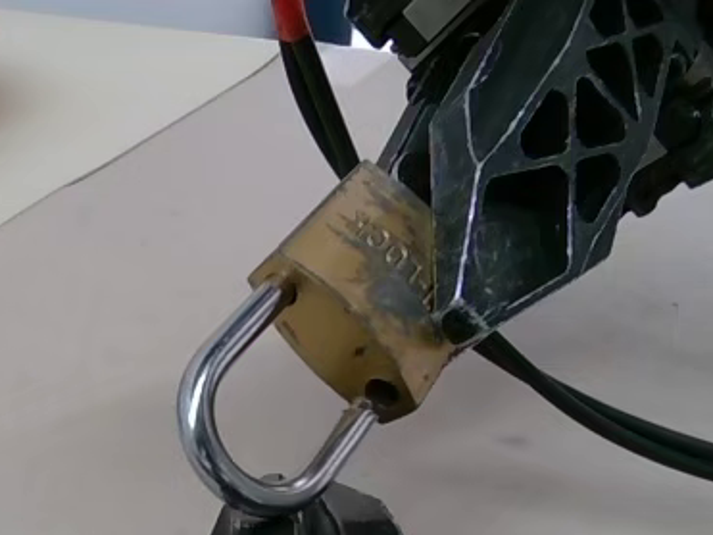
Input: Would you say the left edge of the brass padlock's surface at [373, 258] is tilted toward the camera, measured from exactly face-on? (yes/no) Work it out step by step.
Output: Normal (right, down, forward): [0.42, -0.42, -0.80]
Result: Yes.
